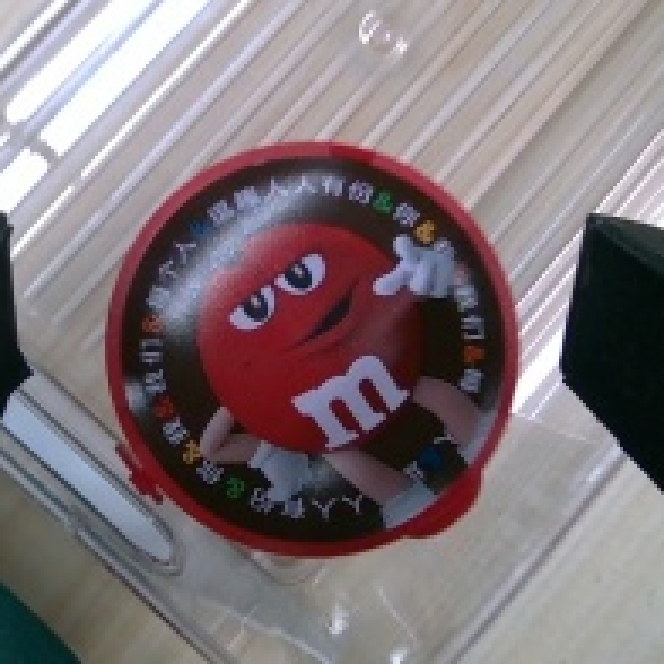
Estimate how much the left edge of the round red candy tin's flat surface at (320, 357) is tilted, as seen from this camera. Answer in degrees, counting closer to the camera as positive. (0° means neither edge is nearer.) 6
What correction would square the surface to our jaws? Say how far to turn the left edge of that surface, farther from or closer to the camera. 0 deg
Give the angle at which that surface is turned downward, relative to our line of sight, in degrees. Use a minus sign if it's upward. 2
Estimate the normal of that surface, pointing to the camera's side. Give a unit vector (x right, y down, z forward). x=0.12, y=0.00, z=-0.99
